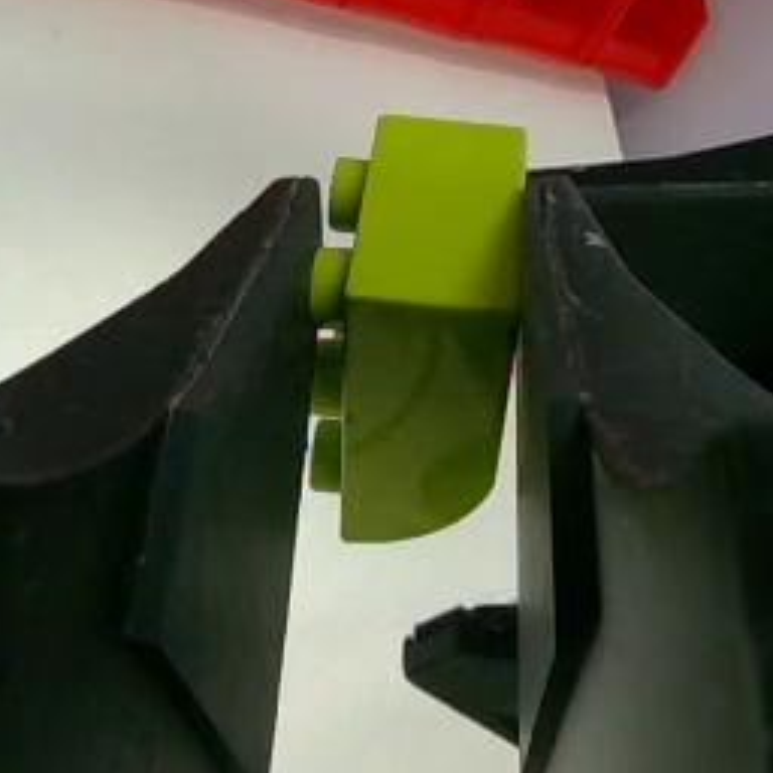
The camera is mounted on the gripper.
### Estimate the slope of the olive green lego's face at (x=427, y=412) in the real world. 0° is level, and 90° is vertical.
74°

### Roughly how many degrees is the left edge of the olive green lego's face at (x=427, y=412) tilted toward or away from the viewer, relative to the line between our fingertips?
Away by 2°

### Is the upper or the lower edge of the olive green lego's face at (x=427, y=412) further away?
Lower

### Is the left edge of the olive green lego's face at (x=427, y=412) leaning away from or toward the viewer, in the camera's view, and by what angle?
Away by 4°

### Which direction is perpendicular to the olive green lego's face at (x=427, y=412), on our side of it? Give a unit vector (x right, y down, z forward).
(-0.08, 0.73, -0.68)

